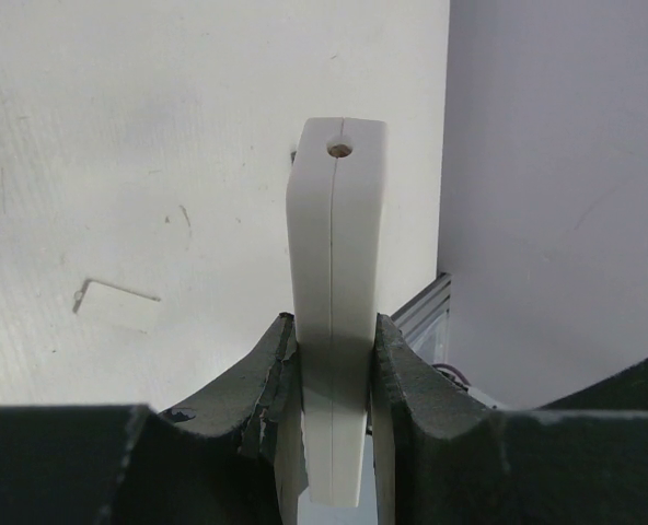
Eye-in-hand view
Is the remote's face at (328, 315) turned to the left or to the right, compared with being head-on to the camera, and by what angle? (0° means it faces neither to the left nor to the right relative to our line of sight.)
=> 6° left
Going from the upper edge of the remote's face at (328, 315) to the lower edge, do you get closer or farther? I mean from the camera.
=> farther
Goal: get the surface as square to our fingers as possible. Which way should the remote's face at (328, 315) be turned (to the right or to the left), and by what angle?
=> turn it 3° right
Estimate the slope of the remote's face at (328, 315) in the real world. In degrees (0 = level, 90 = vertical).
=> 61°
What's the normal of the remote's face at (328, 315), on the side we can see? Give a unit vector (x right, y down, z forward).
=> (-0.09, 0.61, -0.79)
